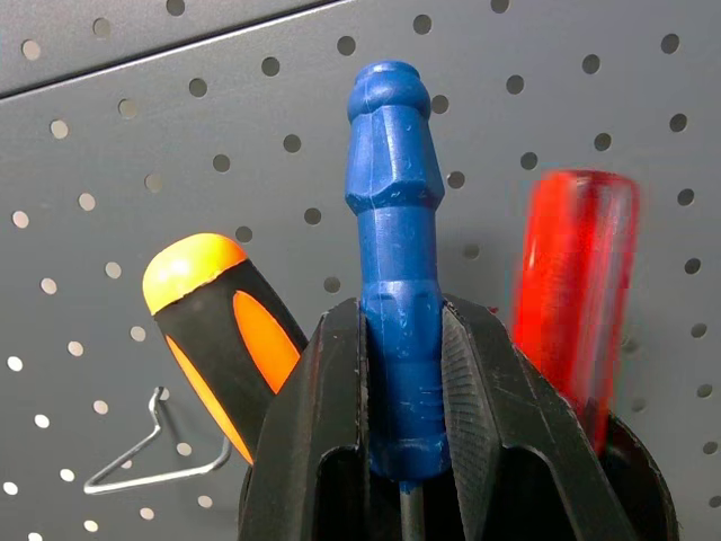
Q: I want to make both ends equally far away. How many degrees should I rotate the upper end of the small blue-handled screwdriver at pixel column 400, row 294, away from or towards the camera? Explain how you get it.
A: Ends: upper column 389, row 60; lower column 411, row 539
Axis, lower to upper (right, down, forward): [-0.03, -0.99, 0.15]
Result: Turn it 7° towards the camera.
